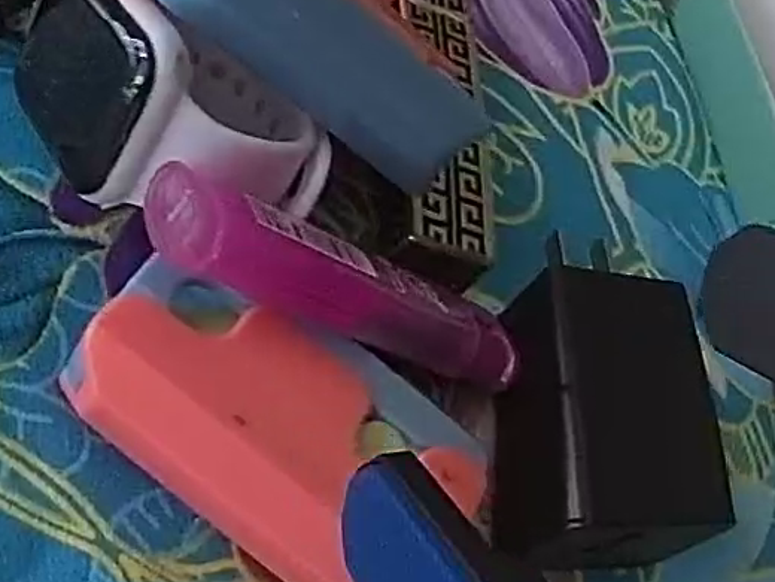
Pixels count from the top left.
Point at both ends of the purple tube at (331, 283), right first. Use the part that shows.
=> (515, 370) and (143, 198)
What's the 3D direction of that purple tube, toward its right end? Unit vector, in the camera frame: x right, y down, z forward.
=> x=0.67, y=0.32, z=0.67
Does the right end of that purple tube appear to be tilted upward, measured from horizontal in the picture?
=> no
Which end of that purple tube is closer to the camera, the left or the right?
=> left
